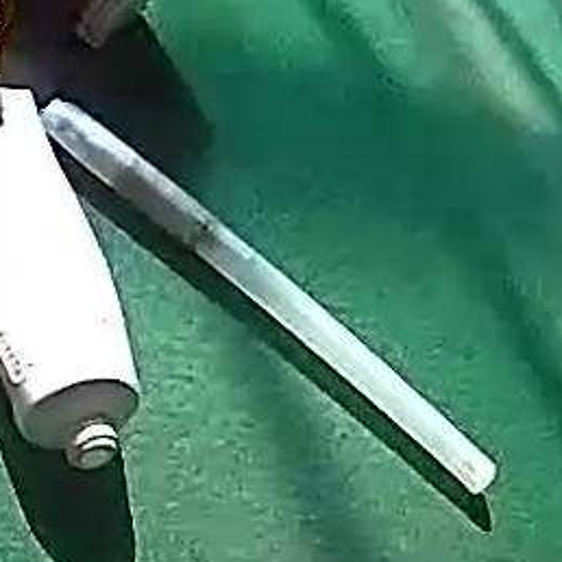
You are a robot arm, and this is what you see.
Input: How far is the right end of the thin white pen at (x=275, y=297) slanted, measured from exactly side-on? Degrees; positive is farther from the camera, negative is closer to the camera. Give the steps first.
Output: Ends: right (x=494, y=498); left (x=43, y=108)
Axis, left to right (right, down, forward): x=0.77, y=0.62, z=0.15
Result: 9
